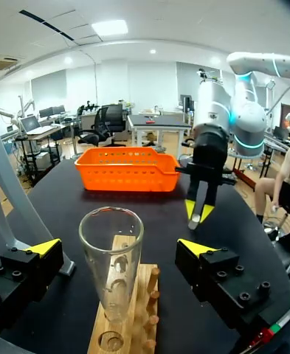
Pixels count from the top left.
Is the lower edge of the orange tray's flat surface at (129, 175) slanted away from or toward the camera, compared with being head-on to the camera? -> Away from the camera
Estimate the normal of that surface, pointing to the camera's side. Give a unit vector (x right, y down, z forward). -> x=0.01, y=0.61, z=-0.79
